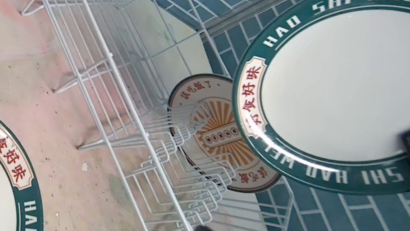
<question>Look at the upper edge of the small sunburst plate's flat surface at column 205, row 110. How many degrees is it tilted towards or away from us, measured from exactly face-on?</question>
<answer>21 degrees towards us</answer>
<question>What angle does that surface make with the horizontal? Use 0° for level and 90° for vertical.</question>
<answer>81 degrees</answer>
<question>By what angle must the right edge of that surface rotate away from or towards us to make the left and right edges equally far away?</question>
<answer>turn it 24 degrees away from us</answer>
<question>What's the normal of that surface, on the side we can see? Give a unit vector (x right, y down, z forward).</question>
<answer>x=-0.39, y=0.35, z=-0.85</answer>
